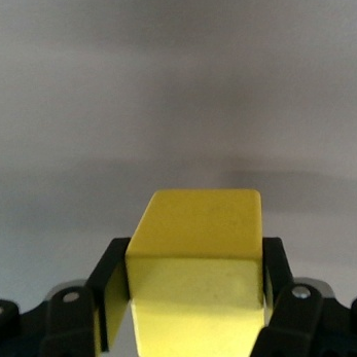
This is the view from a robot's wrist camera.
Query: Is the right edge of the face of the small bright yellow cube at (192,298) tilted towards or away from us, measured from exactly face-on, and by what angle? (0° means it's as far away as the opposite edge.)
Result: 11 deg towards
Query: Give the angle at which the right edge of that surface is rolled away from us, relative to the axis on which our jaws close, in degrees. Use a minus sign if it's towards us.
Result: -6
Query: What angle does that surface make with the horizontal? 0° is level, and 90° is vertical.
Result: 6 deg
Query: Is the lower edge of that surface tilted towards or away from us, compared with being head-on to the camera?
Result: Away
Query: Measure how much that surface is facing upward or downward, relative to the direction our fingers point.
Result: 8 deg down
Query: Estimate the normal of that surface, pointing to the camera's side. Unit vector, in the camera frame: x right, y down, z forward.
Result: (-0.19, 0.40, -0.90)
